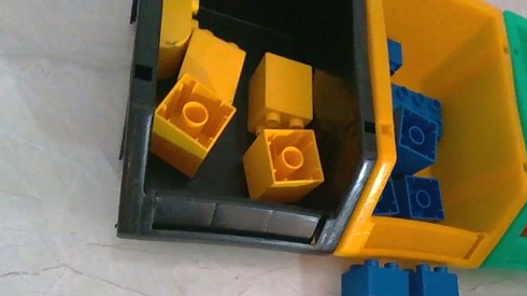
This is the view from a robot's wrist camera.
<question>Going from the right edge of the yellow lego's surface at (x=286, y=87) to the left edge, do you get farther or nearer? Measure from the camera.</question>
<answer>Nearer</answer>
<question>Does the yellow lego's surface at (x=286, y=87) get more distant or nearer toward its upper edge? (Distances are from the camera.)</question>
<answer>More distant</answer>
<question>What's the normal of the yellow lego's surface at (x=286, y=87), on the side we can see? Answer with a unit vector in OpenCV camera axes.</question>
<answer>x=0.35, y=-0.44, z=-0.83</answer>
